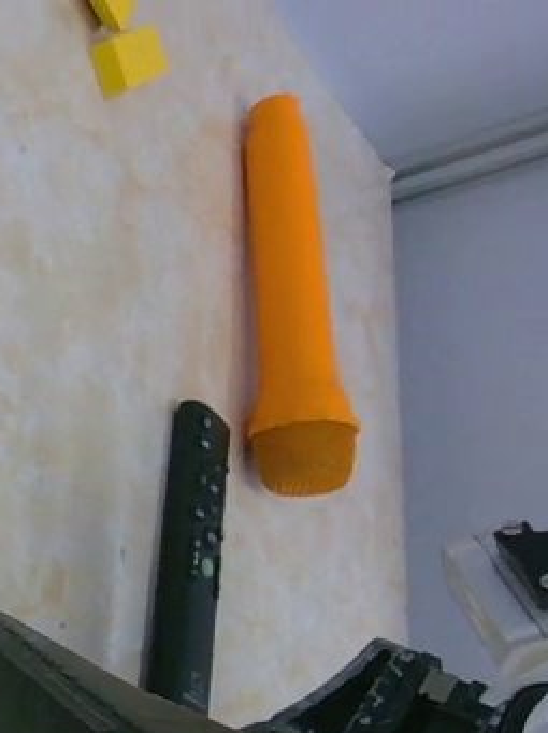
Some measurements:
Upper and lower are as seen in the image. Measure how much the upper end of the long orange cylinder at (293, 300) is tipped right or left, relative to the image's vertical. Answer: 5° left
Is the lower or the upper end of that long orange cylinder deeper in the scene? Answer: upper
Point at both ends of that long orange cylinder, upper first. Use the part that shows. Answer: (276, 96) and (308, 494)
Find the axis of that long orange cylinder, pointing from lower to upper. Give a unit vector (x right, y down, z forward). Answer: (-0.09, -0.90, 0.43)
